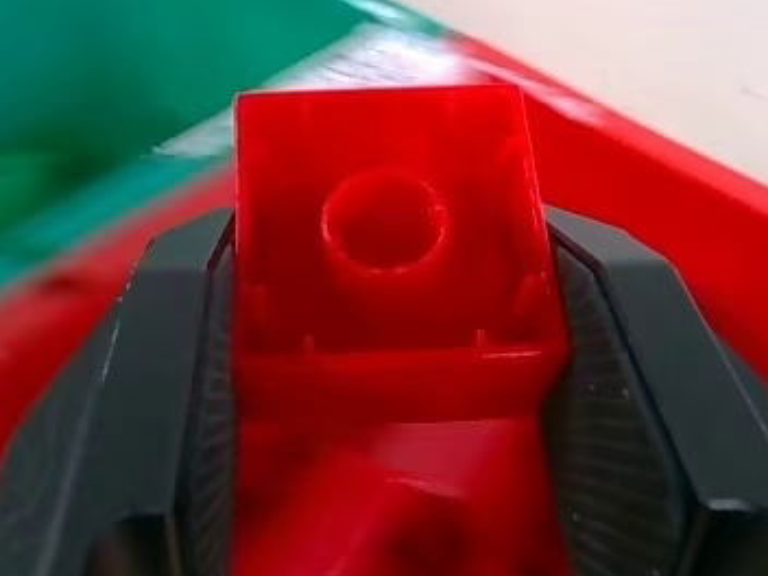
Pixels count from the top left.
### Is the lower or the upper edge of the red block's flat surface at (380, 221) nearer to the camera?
lower

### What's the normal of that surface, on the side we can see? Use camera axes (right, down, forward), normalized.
x=-0.02, y=-0.32, z=-0.95

